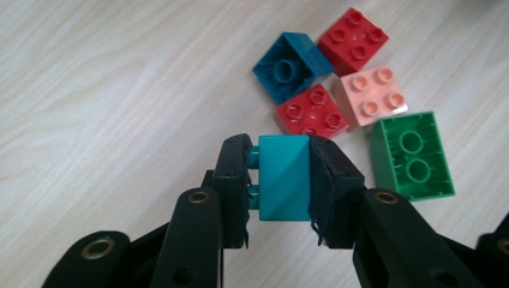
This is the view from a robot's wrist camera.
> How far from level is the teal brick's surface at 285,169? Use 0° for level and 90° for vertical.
3°
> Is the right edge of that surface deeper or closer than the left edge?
deeper
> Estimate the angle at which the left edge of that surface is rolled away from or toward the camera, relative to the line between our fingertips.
4° toward the camera
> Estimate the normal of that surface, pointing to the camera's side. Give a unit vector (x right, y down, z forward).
[0.07, -0.15, -0.99]
